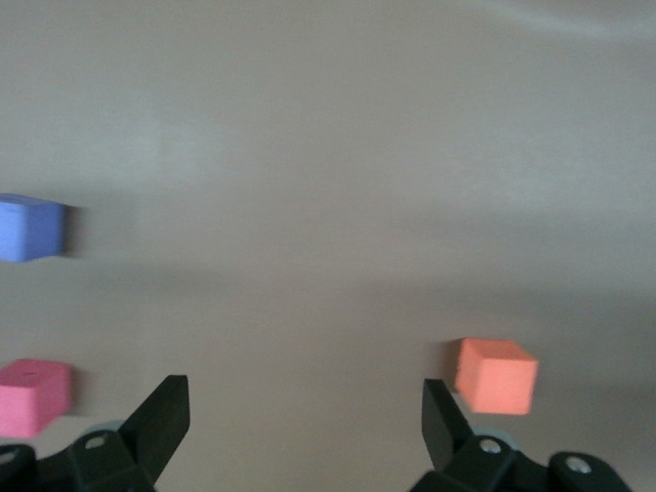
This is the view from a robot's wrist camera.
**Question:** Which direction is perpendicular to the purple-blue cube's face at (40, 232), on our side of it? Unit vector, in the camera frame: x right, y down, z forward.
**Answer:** (0.99, 0.15, 0.02)

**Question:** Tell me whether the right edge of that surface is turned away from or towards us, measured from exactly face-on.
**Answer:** away from us

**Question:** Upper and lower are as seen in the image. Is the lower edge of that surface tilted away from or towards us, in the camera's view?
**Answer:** away from us

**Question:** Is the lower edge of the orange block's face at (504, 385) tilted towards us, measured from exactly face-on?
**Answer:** no

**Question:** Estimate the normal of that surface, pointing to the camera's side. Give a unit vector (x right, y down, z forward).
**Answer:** (0.02, 0.14, -0.99)

